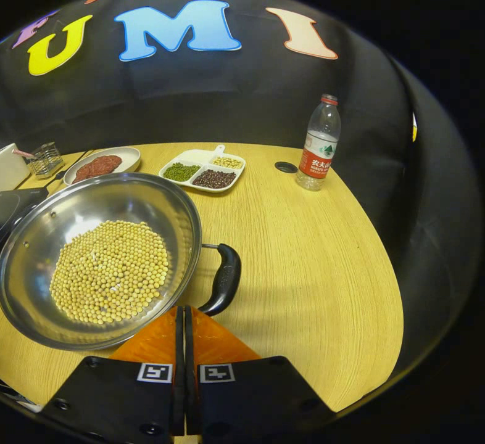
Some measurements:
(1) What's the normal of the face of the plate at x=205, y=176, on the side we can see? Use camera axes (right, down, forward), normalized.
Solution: [0.11, -0.66, -0.74]
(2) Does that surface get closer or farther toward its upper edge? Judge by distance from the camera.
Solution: Farther.
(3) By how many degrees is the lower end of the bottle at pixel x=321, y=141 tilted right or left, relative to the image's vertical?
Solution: 14° left.
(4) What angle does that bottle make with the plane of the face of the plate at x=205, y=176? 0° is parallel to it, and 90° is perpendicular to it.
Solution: 77°.
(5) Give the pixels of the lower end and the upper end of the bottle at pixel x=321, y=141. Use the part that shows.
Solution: x=306, y=188 and x=329, y=94
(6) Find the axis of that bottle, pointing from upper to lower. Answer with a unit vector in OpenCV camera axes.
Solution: [-0.21, 0.78, 0.59]
